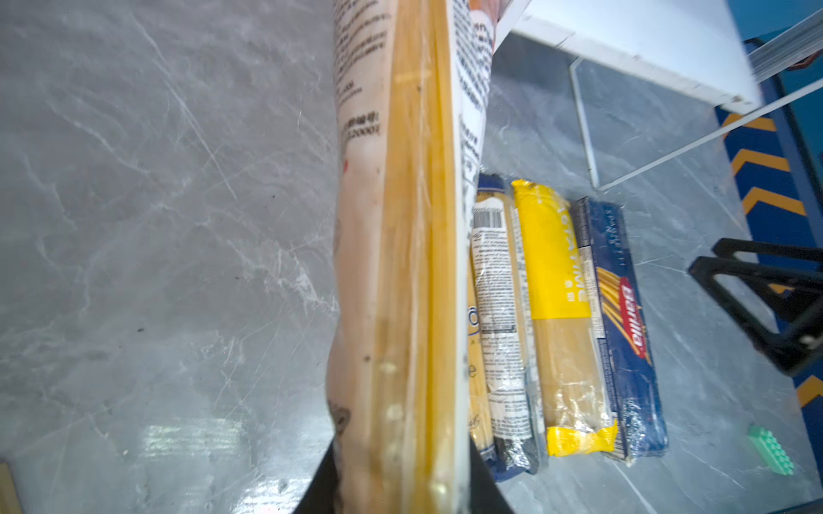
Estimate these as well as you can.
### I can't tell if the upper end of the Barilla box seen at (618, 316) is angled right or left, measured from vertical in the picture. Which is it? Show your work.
Ends: upper (592, 195); lower (650, 464)
Result: Left.

